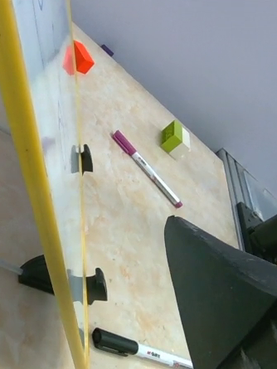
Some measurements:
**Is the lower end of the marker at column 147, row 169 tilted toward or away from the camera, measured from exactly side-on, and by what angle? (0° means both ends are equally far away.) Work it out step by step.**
Ends: lower column 180, row 207; upper column 114, row 132
Axis, upper to lower (right, down, forward): x=0.65, y=0.75, z=0.08
Result: 4° away

